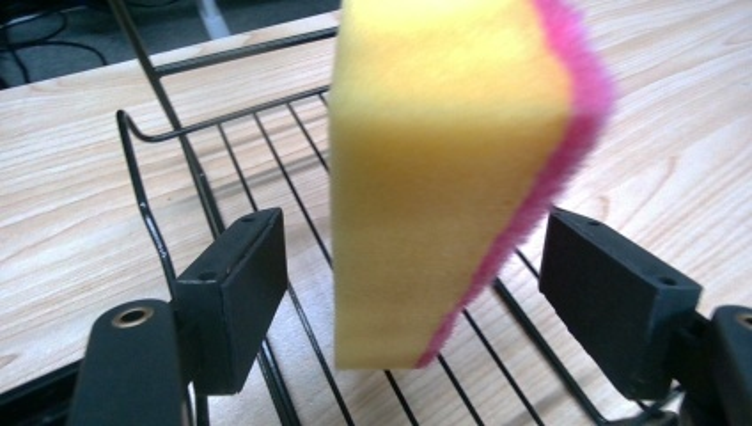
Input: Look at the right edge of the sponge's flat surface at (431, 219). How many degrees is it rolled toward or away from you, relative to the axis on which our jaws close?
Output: toward me by 6 degrees
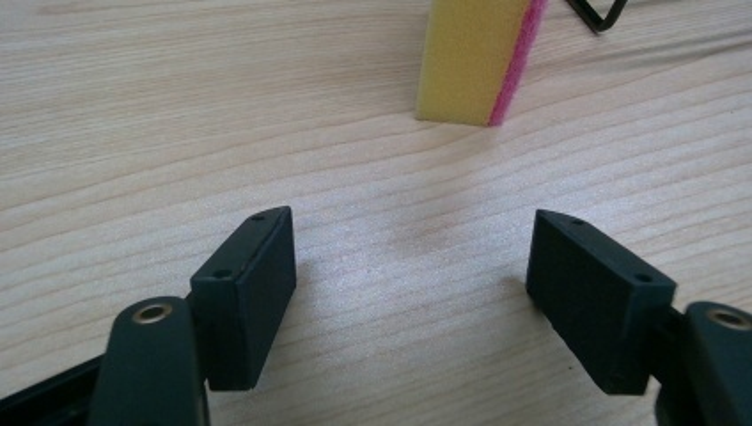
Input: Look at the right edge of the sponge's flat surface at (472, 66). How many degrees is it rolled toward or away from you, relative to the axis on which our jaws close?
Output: toward me by 10 degrees
